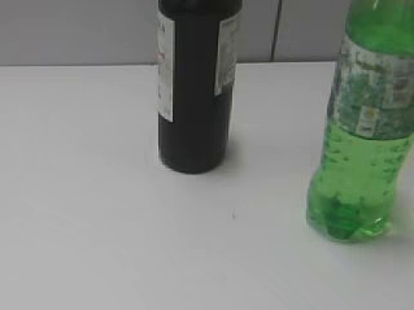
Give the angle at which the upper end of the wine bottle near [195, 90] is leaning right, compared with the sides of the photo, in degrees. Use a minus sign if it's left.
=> 3
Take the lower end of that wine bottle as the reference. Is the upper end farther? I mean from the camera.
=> no
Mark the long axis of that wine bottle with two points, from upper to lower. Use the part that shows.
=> [200, 0] and [191, 173]
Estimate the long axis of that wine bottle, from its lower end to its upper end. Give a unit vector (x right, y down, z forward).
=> x=0.04, y=-0.82, z=-0.57
